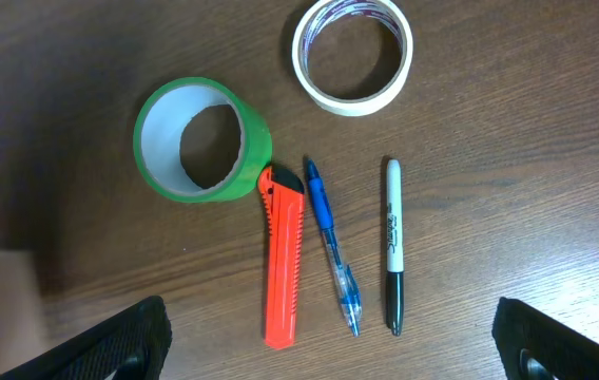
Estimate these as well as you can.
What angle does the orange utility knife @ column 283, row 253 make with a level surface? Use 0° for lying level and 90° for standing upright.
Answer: 3 degrees
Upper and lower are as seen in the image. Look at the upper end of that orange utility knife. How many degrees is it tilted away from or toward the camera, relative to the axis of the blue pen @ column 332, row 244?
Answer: 6 degrees toward the camera
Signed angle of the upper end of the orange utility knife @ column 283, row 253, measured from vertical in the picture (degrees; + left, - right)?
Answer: 0
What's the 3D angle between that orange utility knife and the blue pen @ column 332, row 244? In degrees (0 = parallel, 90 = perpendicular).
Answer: 18 degrees
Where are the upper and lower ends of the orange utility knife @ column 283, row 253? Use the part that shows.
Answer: column 283, row 166 and column 282, row 348
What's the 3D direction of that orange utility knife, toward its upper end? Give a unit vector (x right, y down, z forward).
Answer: [0.01, -1.00, -0.05]
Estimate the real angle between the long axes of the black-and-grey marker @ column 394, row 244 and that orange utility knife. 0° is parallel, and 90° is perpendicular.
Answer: 4 degrees
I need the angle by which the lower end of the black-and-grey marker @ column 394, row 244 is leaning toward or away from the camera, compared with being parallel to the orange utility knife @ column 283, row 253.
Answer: 3 degrees toward the camera
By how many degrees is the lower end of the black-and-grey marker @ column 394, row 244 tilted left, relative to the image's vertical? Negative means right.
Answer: -1
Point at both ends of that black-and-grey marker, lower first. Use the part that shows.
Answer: column 395, row 335 and column 393, row 159
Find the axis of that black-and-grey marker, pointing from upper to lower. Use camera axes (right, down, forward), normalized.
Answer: [0.01, 1.00, -0.01]
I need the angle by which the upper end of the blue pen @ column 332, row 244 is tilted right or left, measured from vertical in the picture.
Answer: 17 degrees left
